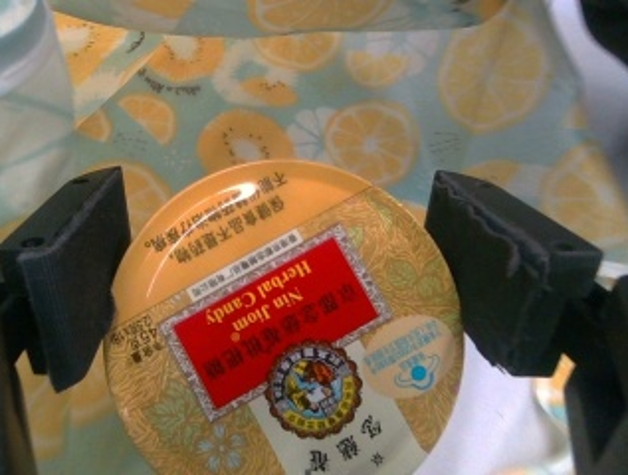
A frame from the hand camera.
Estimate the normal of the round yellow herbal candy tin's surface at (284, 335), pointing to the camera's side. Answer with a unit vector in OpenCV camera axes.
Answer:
x=0.14, y=-0.10, z=-0.98
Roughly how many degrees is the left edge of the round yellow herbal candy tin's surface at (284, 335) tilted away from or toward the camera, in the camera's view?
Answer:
4° toward
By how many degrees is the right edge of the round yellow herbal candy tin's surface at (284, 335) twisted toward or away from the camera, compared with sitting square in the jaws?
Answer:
1° toward
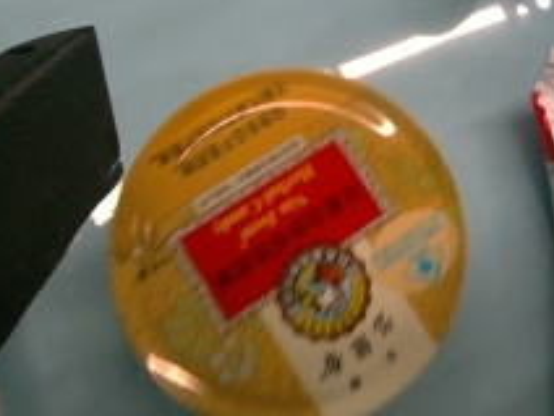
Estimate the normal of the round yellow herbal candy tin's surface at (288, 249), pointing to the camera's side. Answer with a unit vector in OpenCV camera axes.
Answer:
x=-0.01, y=-0.06, z=-1.00
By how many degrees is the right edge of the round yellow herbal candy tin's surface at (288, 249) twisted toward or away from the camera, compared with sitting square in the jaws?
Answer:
7° away
